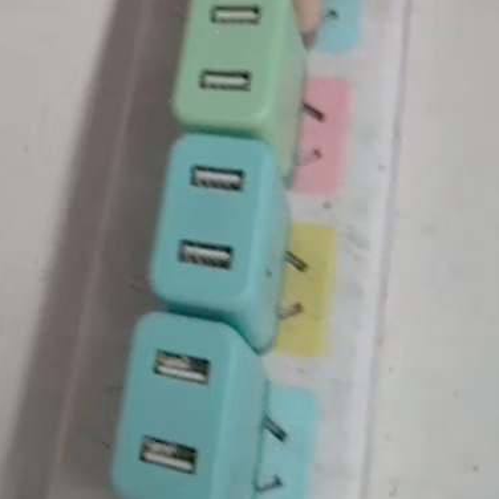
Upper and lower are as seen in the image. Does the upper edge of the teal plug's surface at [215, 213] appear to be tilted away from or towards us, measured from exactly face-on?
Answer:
Away
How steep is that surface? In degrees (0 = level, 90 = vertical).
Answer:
5 deg
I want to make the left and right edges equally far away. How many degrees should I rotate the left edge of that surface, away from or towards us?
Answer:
Turn it towards us by 6 deg
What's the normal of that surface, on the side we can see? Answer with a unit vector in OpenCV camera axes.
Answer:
[-0.07, -0.33, -0.94]
